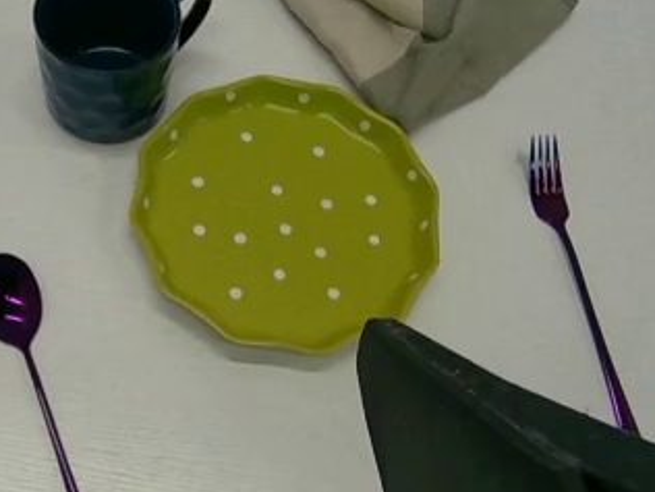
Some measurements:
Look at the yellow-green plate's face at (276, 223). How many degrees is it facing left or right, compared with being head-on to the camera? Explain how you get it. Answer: Normal (right, down, forward): (0.24, -0.42, -0.87)
Result: 12° right.
